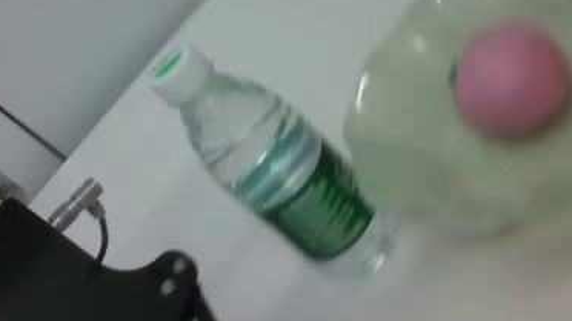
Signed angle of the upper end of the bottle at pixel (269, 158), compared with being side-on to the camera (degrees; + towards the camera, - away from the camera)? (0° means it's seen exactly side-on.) 23
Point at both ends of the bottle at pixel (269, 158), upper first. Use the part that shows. (167, 50) and (376, 270)
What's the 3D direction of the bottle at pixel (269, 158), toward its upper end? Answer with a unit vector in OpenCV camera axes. [-0.63, -0.67, -0.40]
